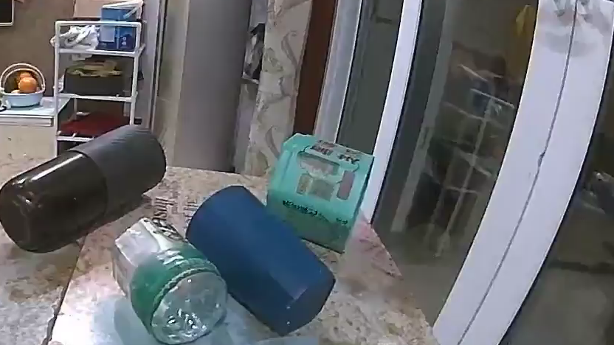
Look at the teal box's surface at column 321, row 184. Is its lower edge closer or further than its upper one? closer
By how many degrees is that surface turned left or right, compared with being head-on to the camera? left by 4°
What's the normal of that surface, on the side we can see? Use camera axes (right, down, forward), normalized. (-0.10, -0.22, -0.97)
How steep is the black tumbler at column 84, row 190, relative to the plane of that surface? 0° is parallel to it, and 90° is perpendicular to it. 52°
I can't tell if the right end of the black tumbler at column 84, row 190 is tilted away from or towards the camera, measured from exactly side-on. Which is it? away
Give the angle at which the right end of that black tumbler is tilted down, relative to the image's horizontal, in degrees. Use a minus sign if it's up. -28
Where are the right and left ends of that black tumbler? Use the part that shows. column 162, row 149 and column 6, row 233
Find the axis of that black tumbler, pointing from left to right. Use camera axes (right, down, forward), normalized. (0.40, -0.35, 0.85)
